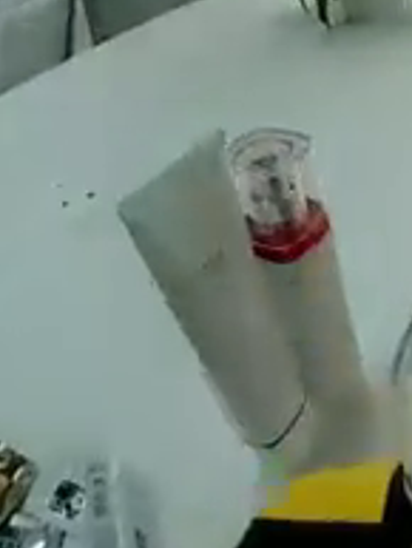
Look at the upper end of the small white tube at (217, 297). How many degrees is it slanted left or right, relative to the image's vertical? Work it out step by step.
Ends: upper (160, 150); lower (287, 438)
Result: Left by 24 deg
